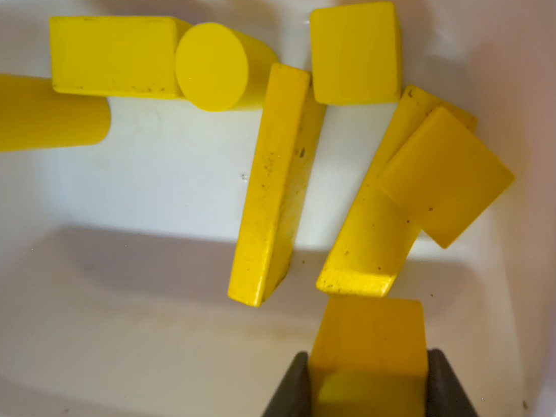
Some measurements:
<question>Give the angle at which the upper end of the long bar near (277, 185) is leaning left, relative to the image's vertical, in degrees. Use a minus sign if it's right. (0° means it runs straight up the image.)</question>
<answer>-13</answer>
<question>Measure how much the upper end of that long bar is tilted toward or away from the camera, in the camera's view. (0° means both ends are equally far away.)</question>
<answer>19 degrees toward</answer>
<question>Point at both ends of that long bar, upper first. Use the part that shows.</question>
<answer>(304, 70) and (249, 305)</answer>
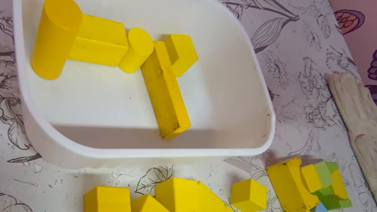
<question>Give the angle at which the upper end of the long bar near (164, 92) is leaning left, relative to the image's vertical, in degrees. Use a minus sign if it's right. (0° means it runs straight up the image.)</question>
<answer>16</answer>
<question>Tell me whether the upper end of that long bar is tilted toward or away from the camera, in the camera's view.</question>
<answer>Away</answer>
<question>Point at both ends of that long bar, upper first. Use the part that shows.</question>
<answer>(150, 44) and (177, 137)</answer>
